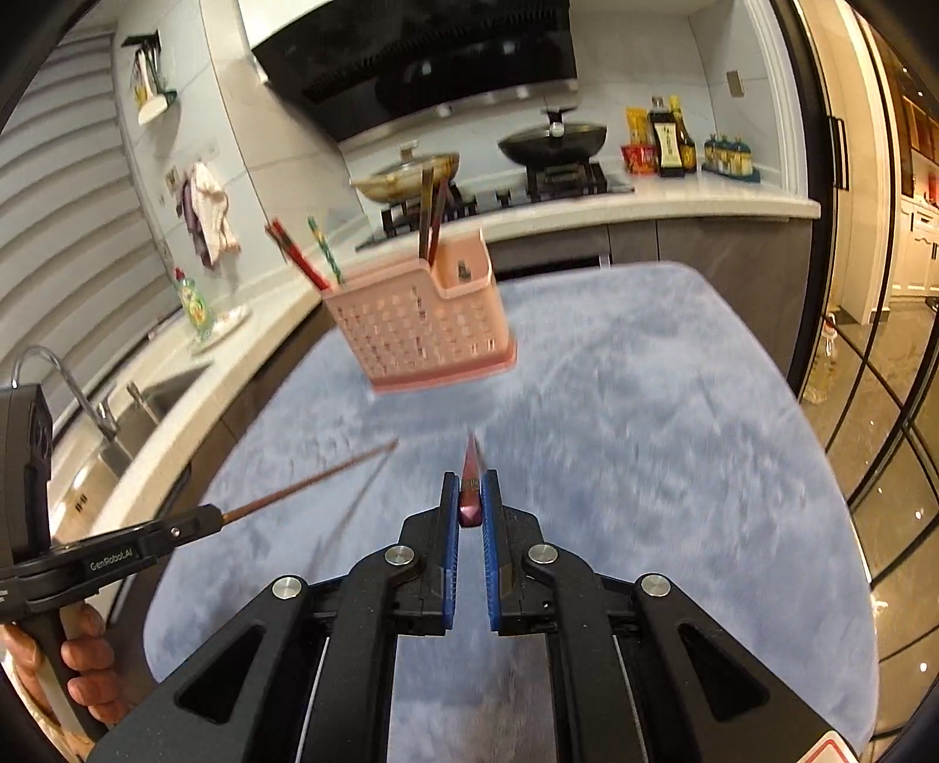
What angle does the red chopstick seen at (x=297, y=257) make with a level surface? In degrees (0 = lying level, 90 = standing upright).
76 degrees
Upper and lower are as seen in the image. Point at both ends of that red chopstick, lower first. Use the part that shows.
(x=328, y=292) and (x=268, y=223)
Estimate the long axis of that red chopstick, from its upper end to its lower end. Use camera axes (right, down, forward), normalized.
x=0.49, y=0.63, z=0.60
